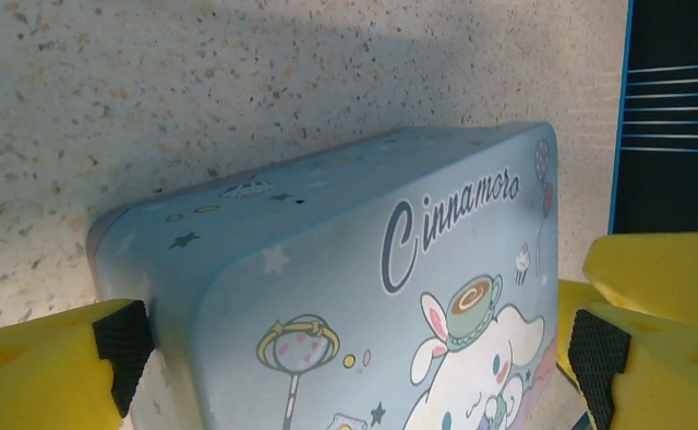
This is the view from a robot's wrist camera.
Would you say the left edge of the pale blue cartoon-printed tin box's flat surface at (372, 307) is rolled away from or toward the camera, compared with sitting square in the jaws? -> toward
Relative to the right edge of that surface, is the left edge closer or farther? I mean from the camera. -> closer
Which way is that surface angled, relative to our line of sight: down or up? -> down
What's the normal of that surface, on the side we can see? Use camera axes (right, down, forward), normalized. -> x=0.70, y=0.13, z=-0.71
